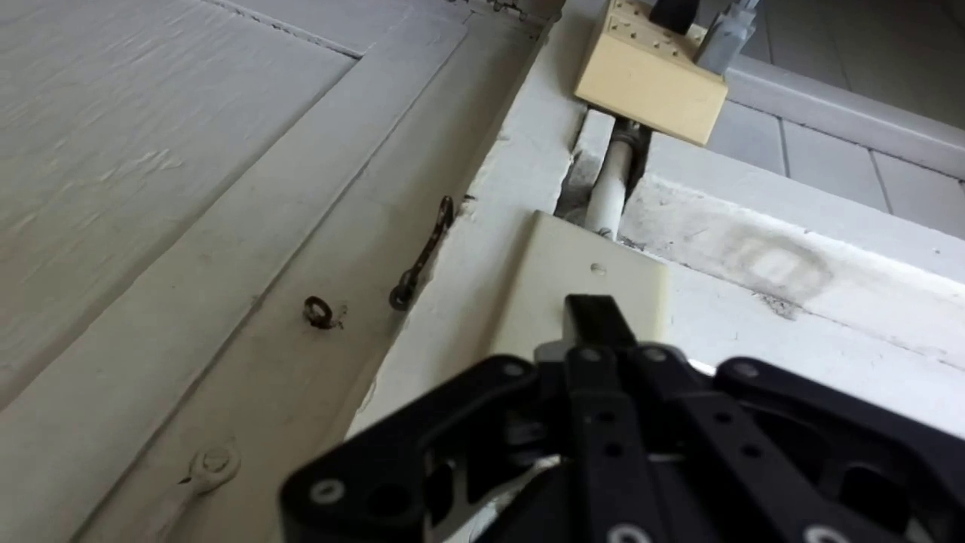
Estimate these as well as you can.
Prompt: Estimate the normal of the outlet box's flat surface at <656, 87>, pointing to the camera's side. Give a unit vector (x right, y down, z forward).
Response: (0.00, 0.11, -0.99)

